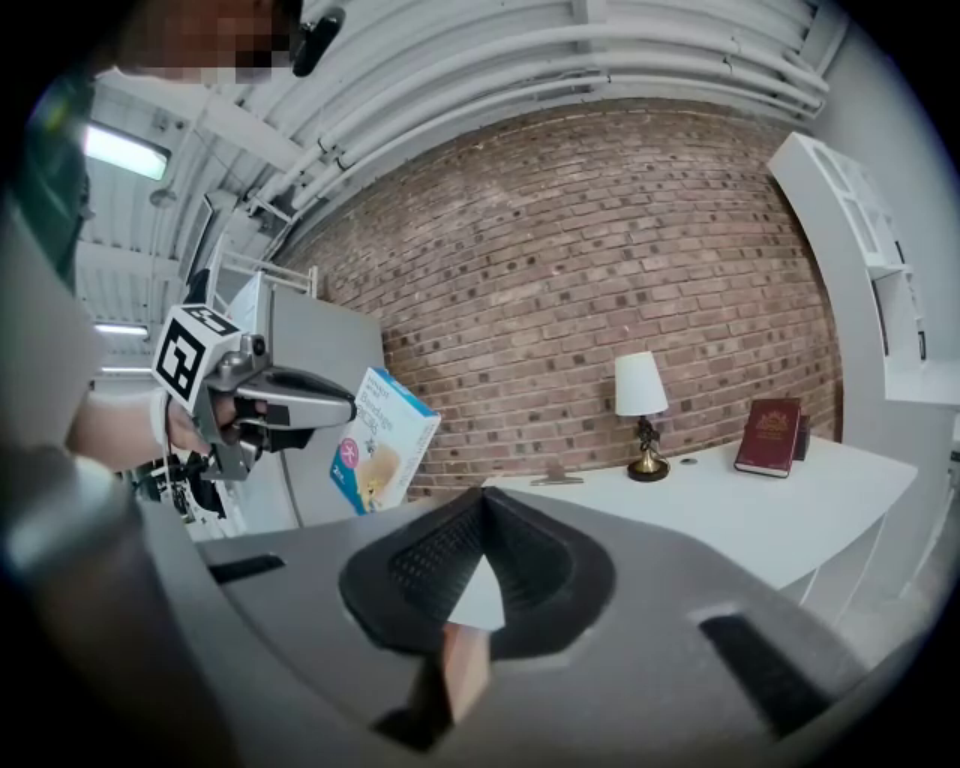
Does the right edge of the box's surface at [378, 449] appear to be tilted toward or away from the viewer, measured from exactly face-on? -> Toward the viewer.
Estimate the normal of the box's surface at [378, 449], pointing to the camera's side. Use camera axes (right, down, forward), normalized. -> [-0.39, -0.12, -0.91]
